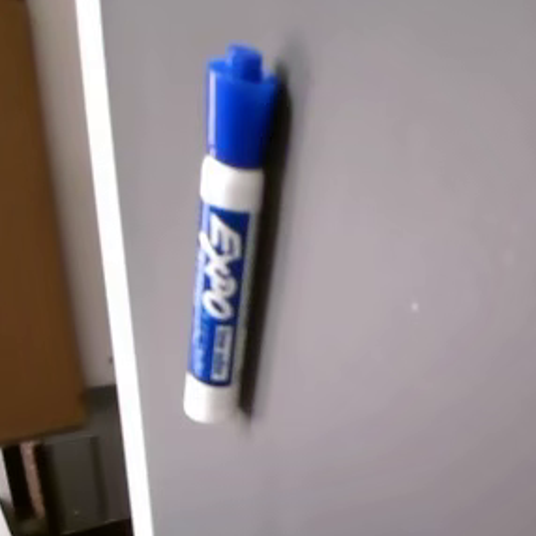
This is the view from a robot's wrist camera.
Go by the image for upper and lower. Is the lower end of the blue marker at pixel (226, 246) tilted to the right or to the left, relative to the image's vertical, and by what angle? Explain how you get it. Ends: lower (209, 423); upper (246, 47)
Result: 6 deg left
